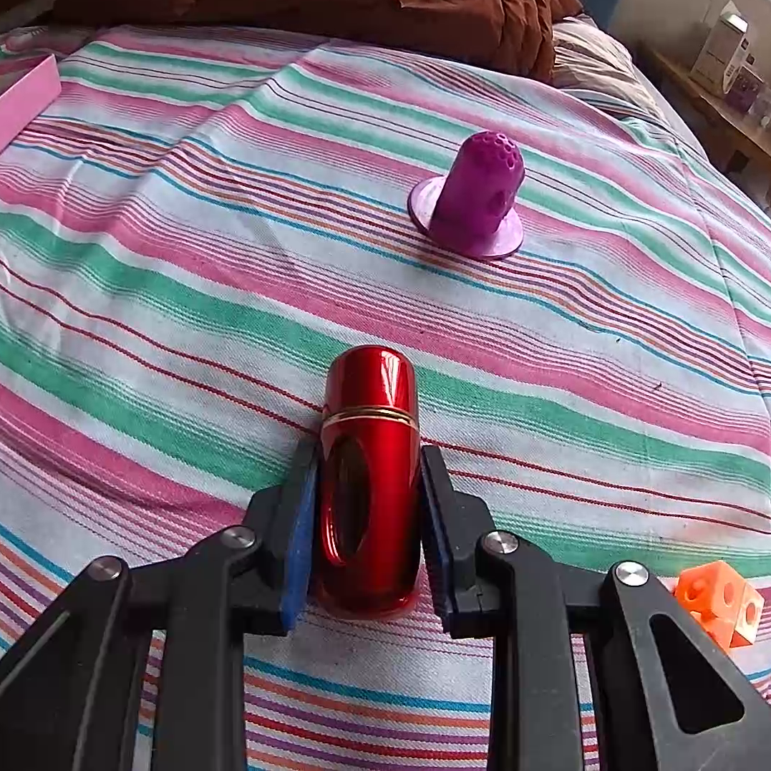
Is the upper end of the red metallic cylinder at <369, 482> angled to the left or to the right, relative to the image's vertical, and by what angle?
right by 2°

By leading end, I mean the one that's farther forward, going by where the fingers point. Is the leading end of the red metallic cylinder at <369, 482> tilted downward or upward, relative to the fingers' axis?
up

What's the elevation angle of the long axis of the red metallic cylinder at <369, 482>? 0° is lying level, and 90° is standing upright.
6°

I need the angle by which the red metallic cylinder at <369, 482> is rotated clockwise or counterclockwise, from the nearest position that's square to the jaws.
CW by 3°

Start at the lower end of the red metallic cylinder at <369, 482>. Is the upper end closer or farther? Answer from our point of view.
farther

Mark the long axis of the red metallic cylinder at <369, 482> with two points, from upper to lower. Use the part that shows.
<374, 345> and <364, 618>

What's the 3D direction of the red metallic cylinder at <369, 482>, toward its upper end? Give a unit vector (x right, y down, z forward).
[0.02, -0.92, 0.38]

